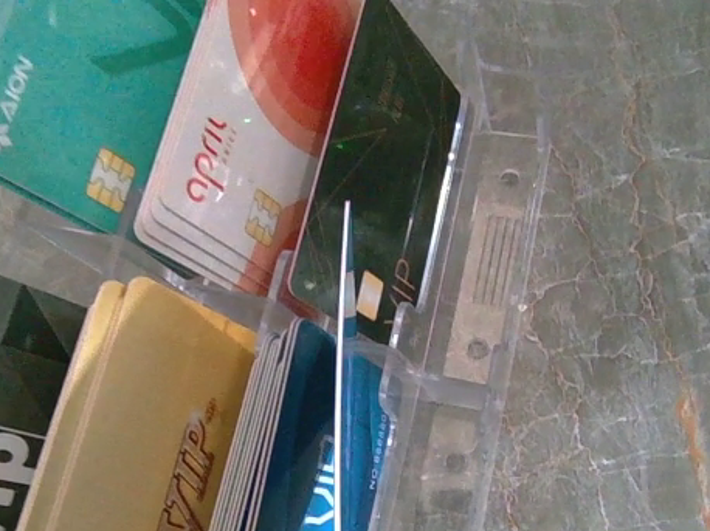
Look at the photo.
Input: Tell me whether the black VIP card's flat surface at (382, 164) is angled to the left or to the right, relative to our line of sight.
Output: right
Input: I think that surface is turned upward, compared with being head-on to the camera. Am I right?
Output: yep
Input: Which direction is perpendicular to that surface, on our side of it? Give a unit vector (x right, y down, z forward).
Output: x=0.72, y=-0.08, z=-0.69
